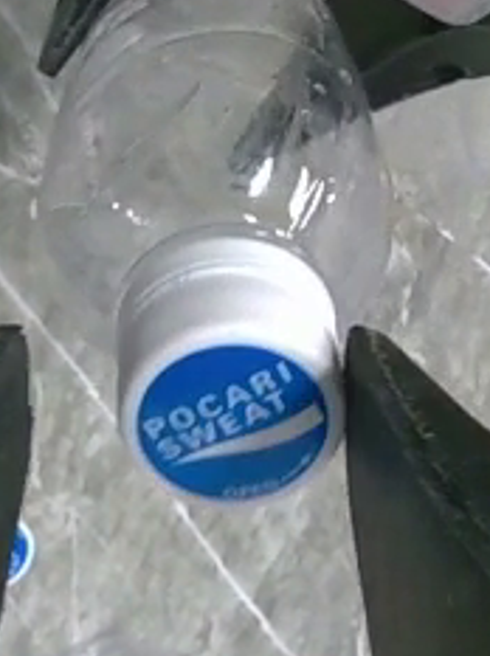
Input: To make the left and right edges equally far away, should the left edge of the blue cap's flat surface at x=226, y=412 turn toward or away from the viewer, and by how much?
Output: Turn it 3 degrees away from the viewer.
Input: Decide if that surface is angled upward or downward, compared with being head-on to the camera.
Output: Downward.
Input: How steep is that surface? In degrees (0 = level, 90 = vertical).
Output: 28 degrees.
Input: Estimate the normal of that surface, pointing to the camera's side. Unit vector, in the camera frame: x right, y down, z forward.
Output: [0.06, 0.43, -0.90]
